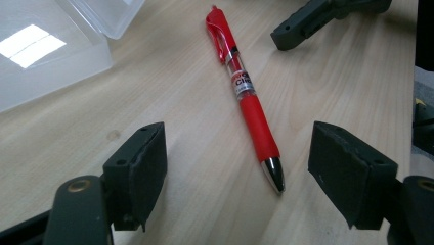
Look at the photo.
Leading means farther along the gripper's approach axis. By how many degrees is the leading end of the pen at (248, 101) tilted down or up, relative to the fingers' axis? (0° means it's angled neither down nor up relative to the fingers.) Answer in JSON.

{"direction": "up", "degrees": 42}

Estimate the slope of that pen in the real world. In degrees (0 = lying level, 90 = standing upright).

0°

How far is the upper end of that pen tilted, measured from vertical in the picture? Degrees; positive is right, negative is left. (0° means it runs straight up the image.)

-21

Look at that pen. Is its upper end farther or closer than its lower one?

Farther

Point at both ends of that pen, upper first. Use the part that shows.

(211, 7) and (282, 192)

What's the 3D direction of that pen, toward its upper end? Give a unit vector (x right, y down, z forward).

(-0.24, -0.84, 0.48)

